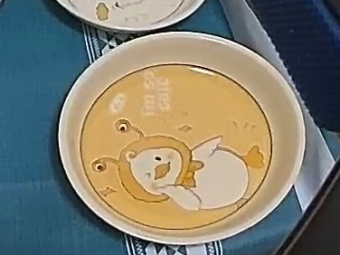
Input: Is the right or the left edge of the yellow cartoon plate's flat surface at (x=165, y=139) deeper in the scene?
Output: The right edge.
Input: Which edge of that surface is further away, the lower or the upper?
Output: The upper edge.
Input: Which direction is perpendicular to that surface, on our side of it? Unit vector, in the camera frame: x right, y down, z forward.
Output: [0.23, -0.40, -0.89]
